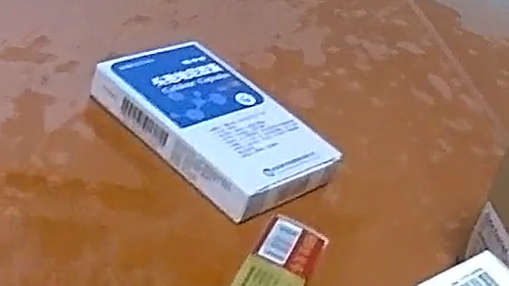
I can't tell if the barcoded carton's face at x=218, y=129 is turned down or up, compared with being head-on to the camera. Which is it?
up
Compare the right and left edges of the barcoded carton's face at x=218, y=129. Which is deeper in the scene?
right
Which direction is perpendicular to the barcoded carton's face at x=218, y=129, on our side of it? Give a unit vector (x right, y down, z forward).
(0.30, -0.78, -0.55)
